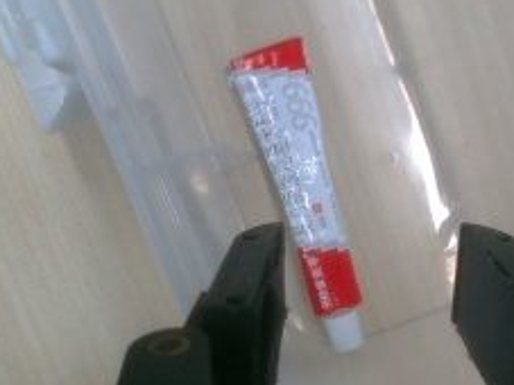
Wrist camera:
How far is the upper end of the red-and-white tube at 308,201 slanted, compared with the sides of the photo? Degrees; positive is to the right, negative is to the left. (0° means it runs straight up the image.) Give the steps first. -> Ends: upper 262,47; lower 353,350
Result: -17
